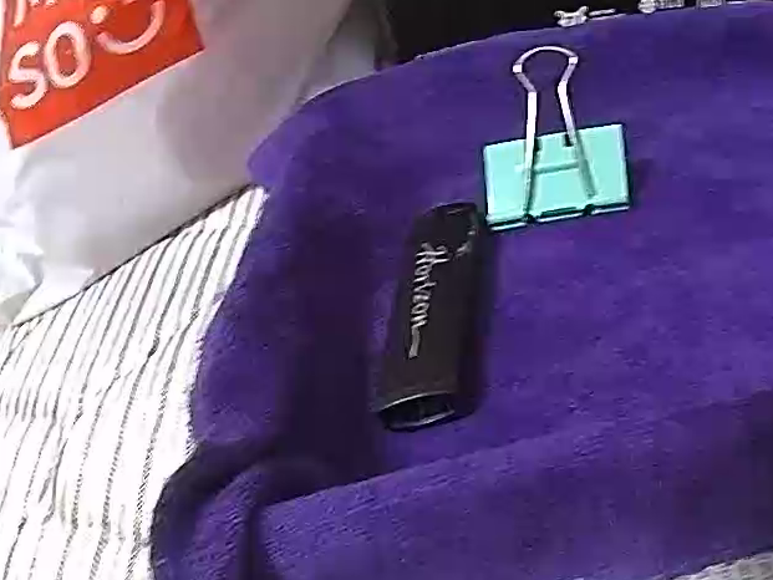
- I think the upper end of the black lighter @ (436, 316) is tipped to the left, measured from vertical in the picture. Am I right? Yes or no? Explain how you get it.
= Ends: upper (457, 200); lower (421, 434)
Result: No
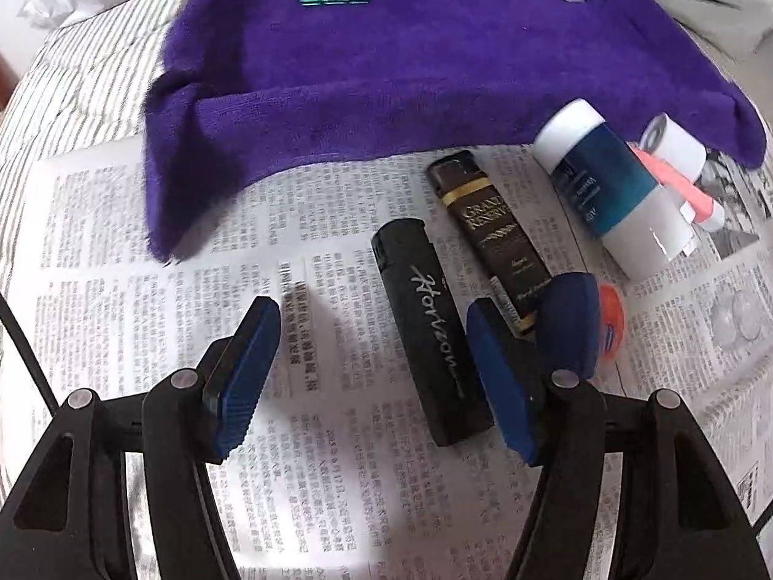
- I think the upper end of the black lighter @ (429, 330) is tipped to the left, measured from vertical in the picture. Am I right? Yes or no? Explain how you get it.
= Ends: upper (393, 219); lower (464, 441)
Result: Yes
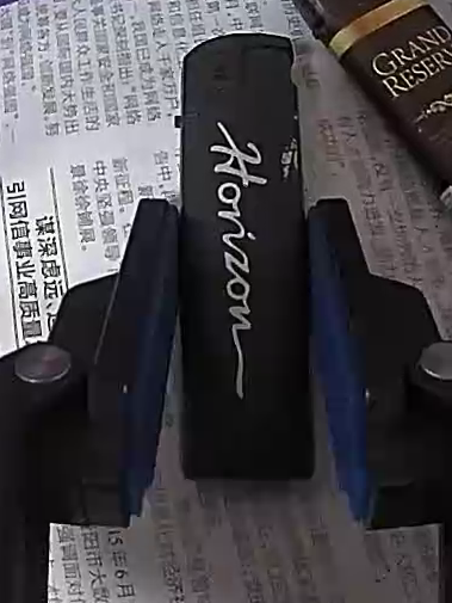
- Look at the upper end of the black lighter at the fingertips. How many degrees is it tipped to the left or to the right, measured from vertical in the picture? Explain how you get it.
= Ends: upper (238, 34); lower (246, 480)
Result: Left by 1°
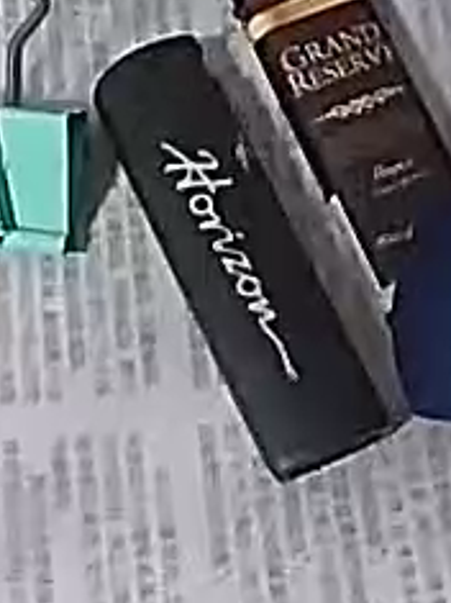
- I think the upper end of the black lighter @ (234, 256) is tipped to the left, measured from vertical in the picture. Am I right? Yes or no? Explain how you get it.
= Ends: upper (135, 48); lower (337, 461)
Result: Yes
